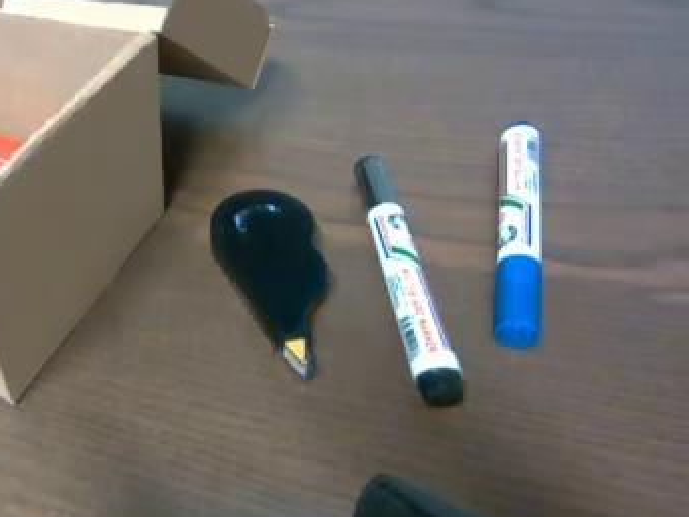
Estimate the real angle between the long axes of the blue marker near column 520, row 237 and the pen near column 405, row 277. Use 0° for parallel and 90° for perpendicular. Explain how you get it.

Ends: upper column 521, row 123; lower column 518, row 348
Axis, lower to upper (right, down, forward): (0.14, -0.70, 0.70)
Other ends: upper column 366, row 155; lower column 444, row 405
Other axis, lower to upper: (-0.15, -0.69, 0.71)
Result: 17°

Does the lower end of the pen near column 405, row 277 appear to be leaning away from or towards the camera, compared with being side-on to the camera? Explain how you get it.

Ends: lower column 444, row 405; upper column 366, row 155
Axis, upper to lower (right, down, forward): (0.15, 0.69, -0.71)
Result: Towards

